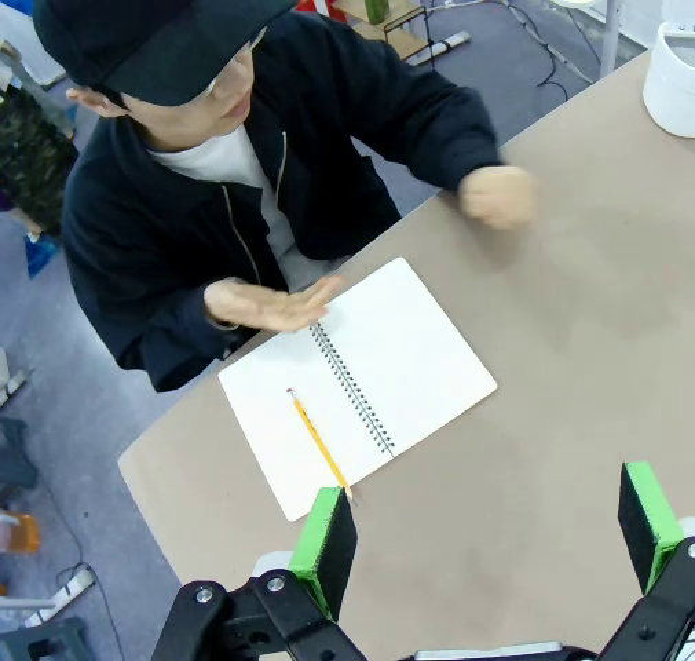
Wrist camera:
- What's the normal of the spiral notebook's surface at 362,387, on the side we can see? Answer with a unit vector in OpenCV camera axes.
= x=-0.26, y=-0.36, z=-0.90
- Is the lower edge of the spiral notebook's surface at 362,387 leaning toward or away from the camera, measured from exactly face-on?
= Toward
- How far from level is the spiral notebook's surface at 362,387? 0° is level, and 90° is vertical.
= 0°
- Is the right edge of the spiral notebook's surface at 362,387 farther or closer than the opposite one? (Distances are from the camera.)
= Closer
